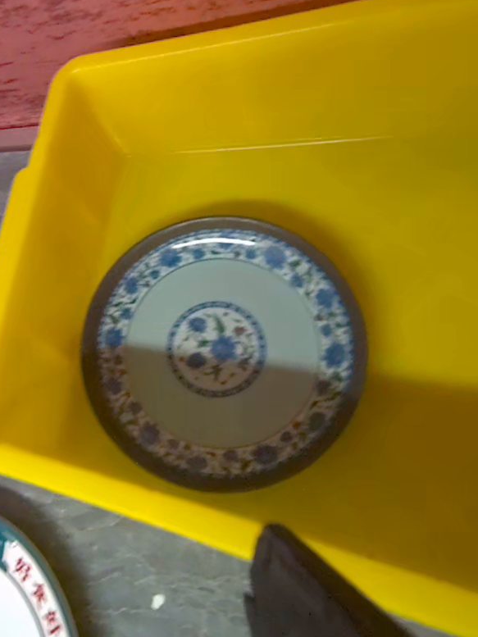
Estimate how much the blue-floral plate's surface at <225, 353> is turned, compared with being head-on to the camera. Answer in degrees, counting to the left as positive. 11
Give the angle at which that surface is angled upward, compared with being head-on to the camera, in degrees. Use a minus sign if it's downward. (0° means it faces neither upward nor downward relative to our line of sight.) 17
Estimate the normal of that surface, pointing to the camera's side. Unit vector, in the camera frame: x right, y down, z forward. (-0.17, -0.33, -0.93)
